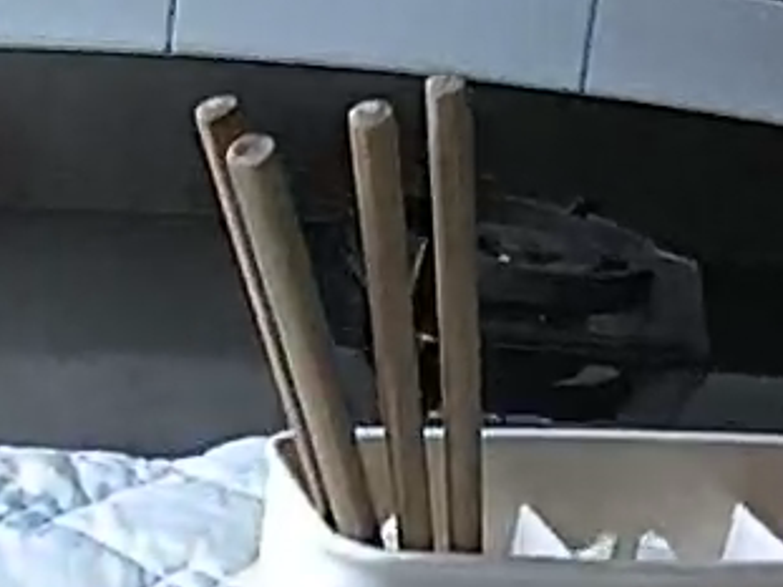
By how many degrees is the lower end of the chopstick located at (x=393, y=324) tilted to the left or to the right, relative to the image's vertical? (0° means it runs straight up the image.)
right by 6 degrees
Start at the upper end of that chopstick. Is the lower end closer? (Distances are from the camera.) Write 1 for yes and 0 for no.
0
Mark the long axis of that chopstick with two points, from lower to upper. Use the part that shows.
(x=414, y=550) and (x=370, y=99)
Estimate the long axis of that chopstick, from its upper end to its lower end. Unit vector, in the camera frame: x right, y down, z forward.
[0.07, 0.78, 0.62]
